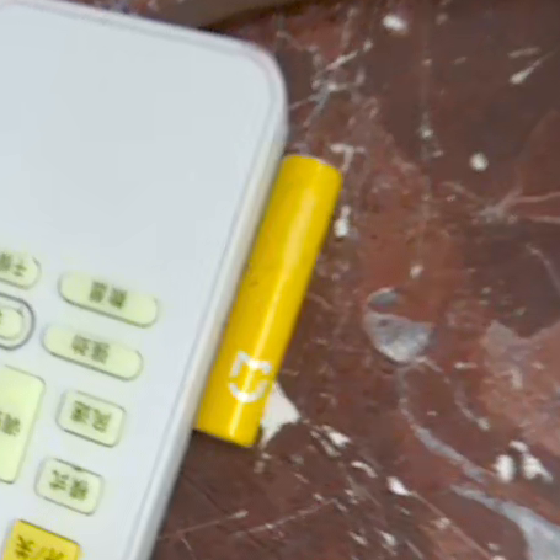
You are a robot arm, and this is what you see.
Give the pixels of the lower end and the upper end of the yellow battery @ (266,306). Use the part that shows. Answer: (219,439) and (318,160)
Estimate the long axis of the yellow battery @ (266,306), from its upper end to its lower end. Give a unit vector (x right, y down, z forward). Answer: (-0.33, 0.91, -0.25)
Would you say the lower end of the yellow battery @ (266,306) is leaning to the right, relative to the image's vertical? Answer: no
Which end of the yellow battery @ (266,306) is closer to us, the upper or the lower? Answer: lower
